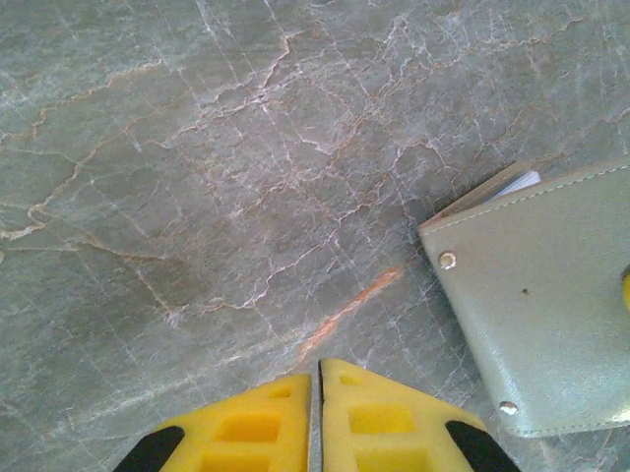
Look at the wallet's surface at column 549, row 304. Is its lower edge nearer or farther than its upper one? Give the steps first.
Normal (right, down, forward): x=-0.40, y=0.30, z=-0.87
Result: farther
